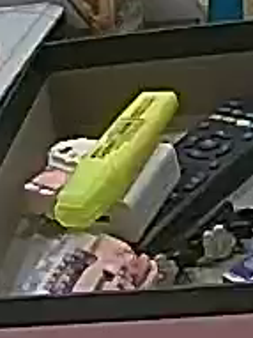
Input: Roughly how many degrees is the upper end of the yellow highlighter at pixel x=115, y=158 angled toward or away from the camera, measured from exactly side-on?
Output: away by 47 degrees
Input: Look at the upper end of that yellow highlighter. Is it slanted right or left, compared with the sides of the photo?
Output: right
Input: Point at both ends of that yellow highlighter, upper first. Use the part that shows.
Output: x=170, y=89 and x=62, y=228
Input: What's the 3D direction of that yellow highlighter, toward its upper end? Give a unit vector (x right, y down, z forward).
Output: (0.42, -0.55, 0.73)
